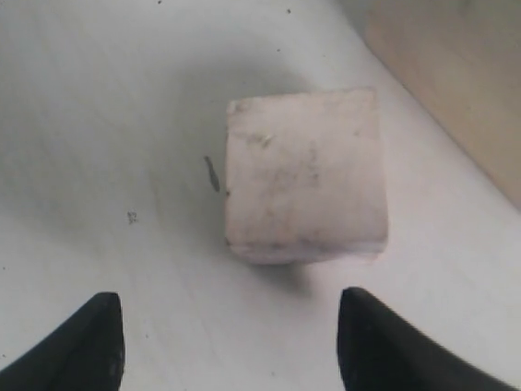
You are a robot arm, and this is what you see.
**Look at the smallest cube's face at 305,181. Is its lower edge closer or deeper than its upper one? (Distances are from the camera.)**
Closer.

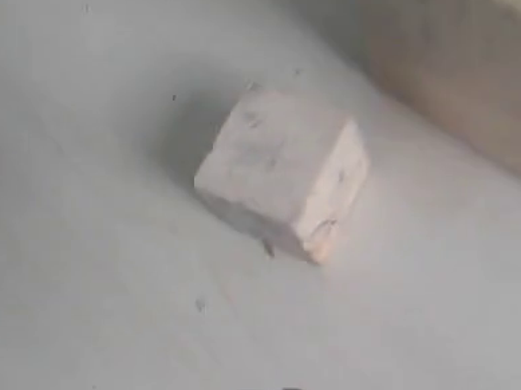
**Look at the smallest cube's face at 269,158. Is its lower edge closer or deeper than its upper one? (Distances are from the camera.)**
Closer.

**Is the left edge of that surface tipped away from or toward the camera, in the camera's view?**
Away.

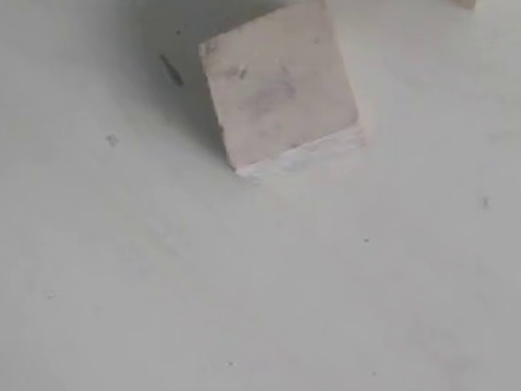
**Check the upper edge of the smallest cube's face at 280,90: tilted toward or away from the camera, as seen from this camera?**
Away.

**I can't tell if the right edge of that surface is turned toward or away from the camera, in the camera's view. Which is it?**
Toward.

